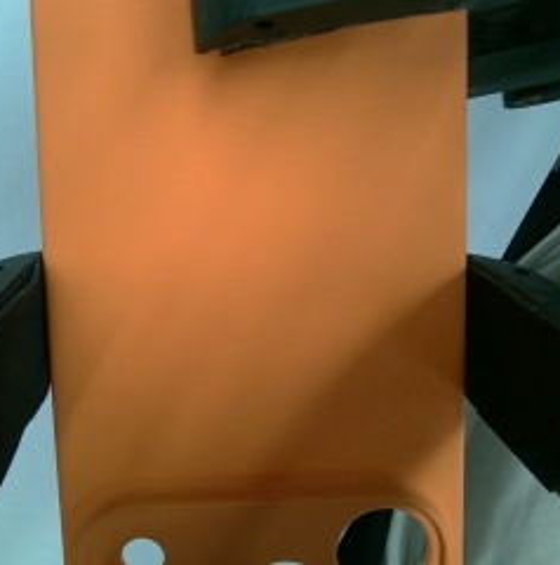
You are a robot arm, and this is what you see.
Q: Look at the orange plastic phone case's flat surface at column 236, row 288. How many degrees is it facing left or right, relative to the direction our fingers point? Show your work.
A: Normal (right, down, forward): (0.14, 0.09, -0.99)
Fingers: (-0.11, -0.30, 0.95)
Result: 2° right.
